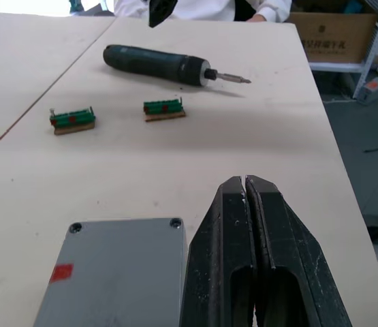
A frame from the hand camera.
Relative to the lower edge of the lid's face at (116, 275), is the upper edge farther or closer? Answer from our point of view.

farther

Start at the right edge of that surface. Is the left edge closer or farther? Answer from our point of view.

farther

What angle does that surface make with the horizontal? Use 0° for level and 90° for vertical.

2 degrees

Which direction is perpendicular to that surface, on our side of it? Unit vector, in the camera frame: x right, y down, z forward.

x=-0.08, y=-0.70, z=-0.71

